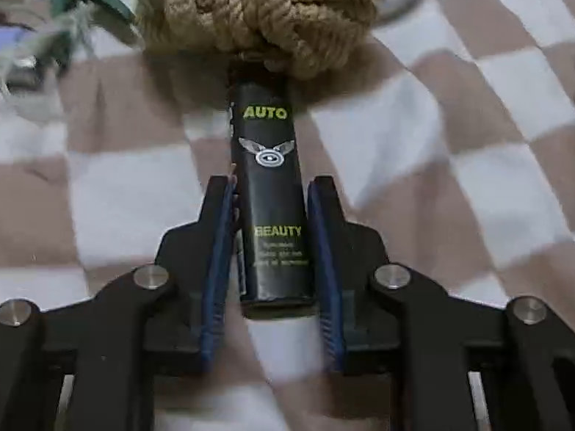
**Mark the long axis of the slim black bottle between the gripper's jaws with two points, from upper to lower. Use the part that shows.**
(254, 59) and (282, 318)

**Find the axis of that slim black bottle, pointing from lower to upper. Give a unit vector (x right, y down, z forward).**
[-0.12, -0.95, 0.28]

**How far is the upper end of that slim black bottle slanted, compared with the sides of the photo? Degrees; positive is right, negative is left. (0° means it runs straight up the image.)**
-6

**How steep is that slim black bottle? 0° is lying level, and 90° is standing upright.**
2°

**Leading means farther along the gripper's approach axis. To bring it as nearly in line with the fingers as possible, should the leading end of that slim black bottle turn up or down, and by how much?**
turn it 41° down

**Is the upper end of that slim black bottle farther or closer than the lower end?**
farther

